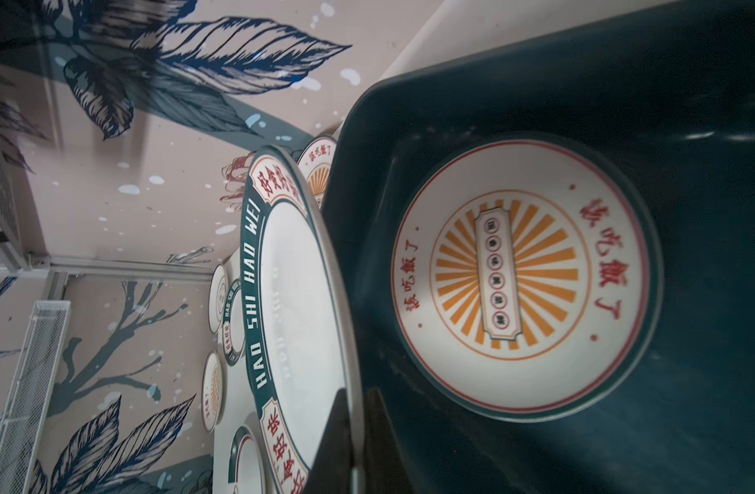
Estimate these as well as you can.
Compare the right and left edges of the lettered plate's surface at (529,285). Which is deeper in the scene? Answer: left
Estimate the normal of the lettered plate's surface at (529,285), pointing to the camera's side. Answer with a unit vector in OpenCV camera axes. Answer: [-0.68, -0.12, -0.73]
